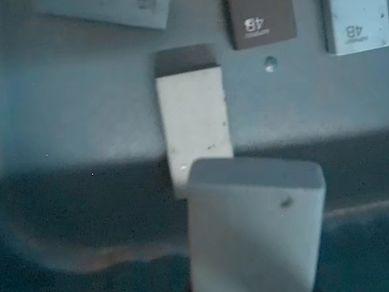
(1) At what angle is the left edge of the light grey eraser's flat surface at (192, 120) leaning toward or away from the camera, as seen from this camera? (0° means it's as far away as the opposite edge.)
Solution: Toward the camera by 5°.
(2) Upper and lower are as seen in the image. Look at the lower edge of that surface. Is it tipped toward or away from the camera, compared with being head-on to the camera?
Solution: Away from the camera.
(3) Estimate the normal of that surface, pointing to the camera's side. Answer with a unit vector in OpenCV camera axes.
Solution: [0.10, 0.28, -0.96]
